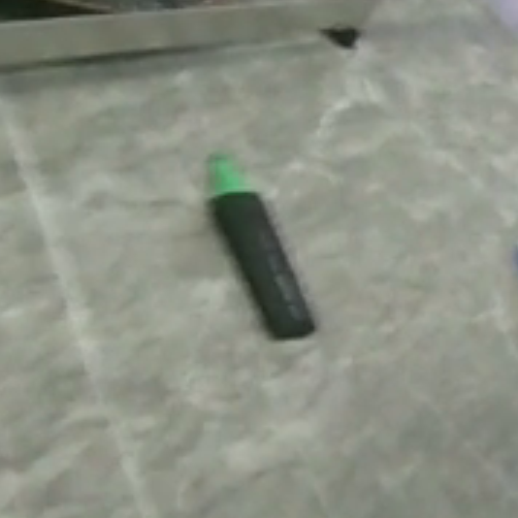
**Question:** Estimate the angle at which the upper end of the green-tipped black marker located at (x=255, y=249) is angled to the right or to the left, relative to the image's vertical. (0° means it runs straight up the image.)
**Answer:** Left by 25°.

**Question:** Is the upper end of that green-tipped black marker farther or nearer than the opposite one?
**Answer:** Farther.

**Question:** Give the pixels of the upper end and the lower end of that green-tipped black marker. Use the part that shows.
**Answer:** (x=212, y=156) and (x=297, y=339)

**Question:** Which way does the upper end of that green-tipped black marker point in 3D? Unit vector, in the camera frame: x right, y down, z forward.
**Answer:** x=-0.35, y=-0.84, z=0.42

